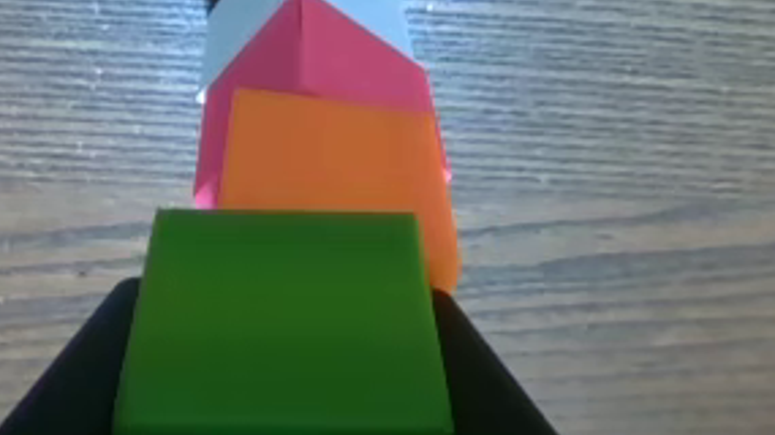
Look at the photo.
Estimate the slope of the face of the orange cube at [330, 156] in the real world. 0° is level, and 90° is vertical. 81 degrees.
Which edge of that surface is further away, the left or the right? The right edge.
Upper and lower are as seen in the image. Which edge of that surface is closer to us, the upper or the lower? The lower edge.
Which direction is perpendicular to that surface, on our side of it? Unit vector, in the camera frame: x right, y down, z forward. (0.28, -0.60, -0.75)
